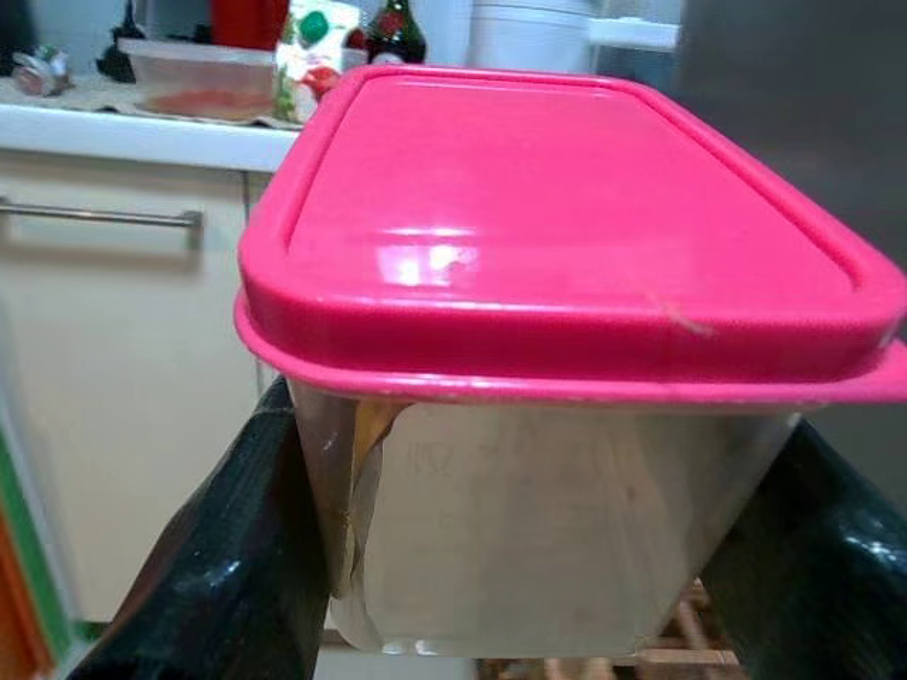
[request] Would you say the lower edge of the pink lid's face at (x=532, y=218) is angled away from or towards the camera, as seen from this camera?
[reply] towards
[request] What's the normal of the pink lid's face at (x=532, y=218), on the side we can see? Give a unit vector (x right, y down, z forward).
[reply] x=0.04, y=-0.79, z=-0.61
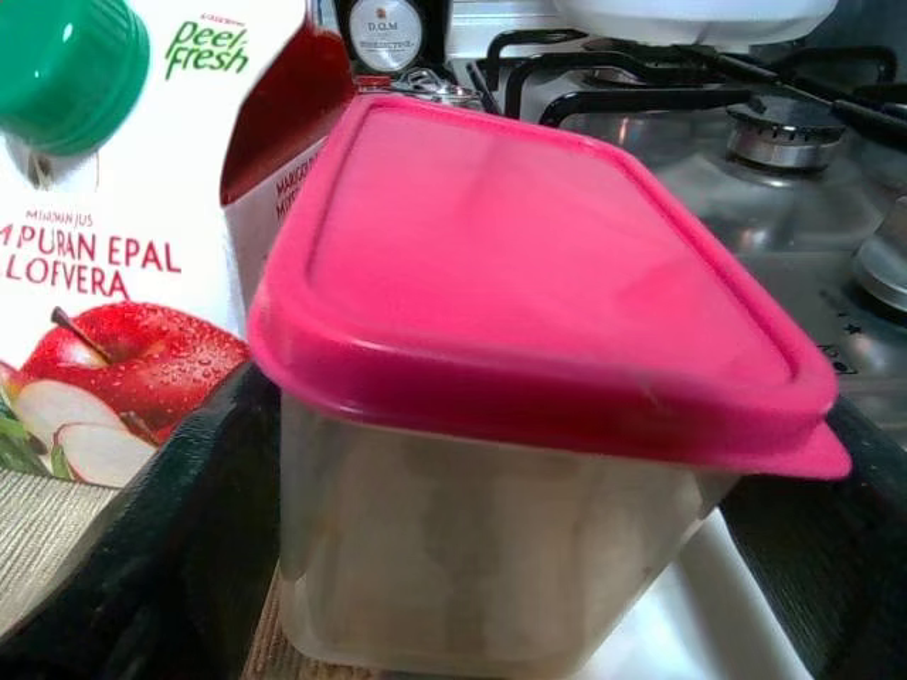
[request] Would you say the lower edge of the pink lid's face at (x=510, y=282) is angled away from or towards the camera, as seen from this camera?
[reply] towards
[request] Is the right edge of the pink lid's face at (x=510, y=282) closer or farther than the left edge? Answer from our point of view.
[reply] farther
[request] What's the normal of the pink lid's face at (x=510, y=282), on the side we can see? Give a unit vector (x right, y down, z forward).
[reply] x=0.20, y=-0.78, z=-0.59
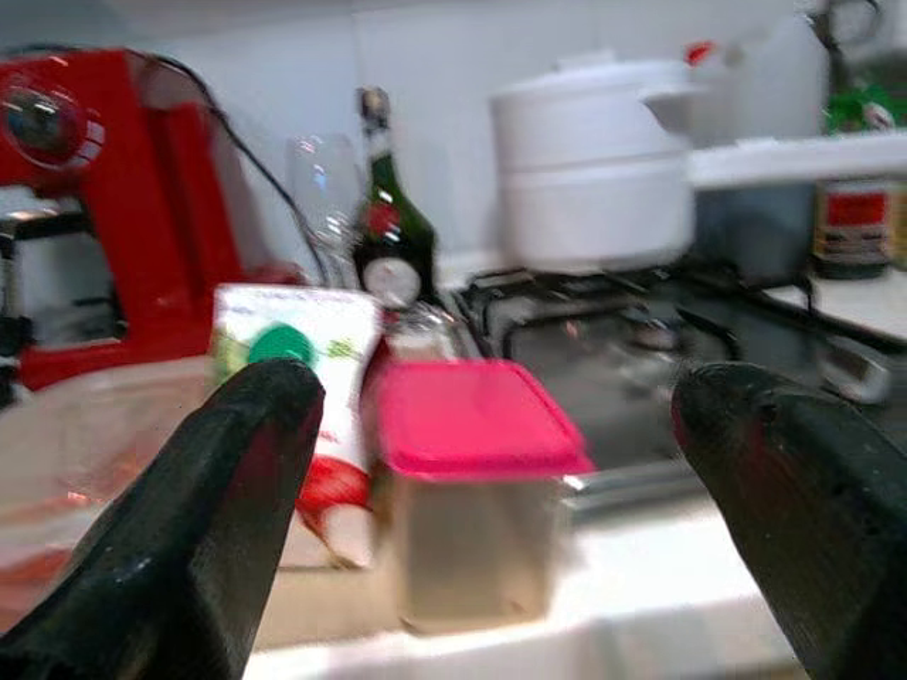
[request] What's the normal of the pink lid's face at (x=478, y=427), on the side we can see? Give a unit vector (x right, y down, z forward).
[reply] x=-0.02, y=-0.93, z=-0.36
